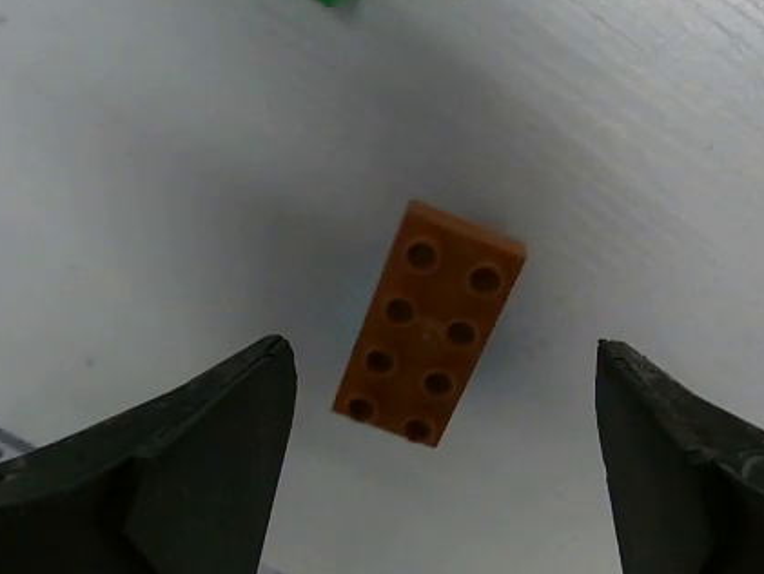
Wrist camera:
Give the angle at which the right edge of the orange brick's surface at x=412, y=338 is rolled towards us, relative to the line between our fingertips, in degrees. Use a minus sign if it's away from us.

2

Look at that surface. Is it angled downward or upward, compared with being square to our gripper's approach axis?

up

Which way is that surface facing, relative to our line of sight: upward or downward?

down

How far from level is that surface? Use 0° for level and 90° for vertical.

3 deg

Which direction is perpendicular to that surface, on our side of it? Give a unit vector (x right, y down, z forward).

(-0.15, 0.42, -0.89)

